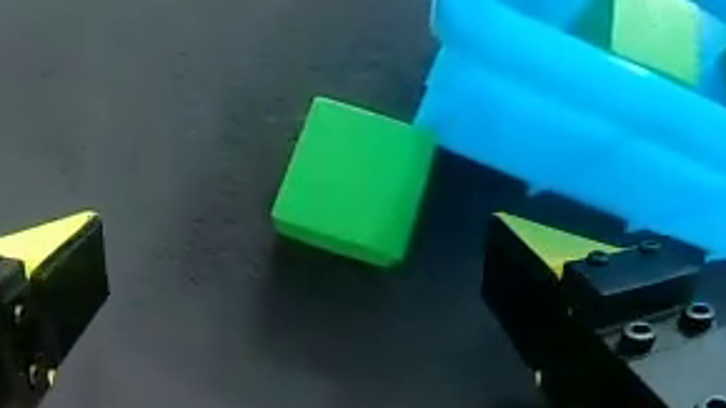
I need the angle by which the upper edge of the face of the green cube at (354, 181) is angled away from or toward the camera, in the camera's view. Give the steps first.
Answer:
Normal (right, down, forward): [0.10, -0.18, -0.98]
Result: away from the camera by 13 degrees
